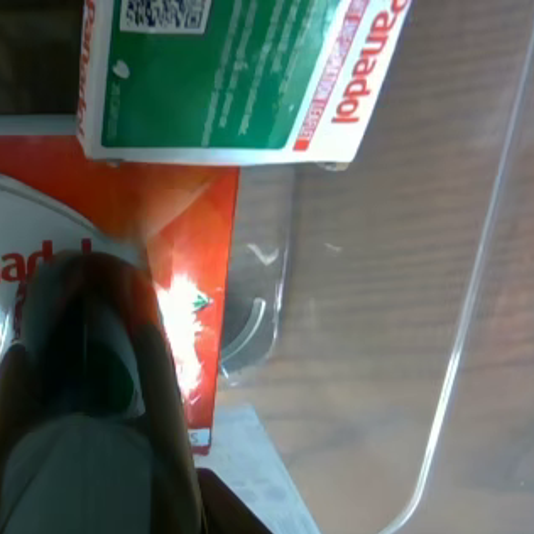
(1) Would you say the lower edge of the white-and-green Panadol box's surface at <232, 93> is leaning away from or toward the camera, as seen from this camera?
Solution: Away
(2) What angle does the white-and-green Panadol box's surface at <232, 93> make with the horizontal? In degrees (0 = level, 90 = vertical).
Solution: 17 deg
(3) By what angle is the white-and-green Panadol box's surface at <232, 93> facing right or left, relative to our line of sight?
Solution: 16 deg right
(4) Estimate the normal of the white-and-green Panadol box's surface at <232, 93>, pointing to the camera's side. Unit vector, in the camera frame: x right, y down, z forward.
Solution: [0.28, 0.60, -0.75]
